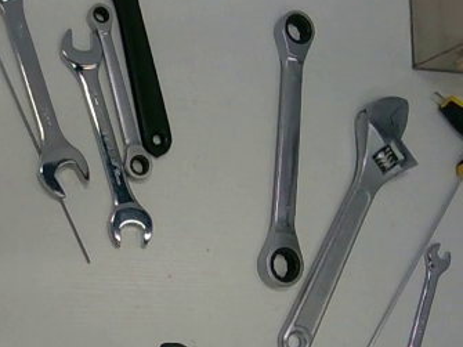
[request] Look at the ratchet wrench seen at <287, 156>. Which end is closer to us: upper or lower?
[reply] Lower.
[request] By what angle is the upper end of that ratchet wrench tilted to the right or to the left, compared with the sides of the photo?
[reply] Right by 4 degrees.
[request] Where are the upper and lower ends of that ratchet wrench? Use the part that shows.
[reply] <297, 11> and <277, 288>
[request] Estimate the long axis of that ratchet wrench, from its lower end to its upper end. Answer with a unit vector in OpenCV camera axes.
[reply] x=0.04, y=-0.95, z=0.30
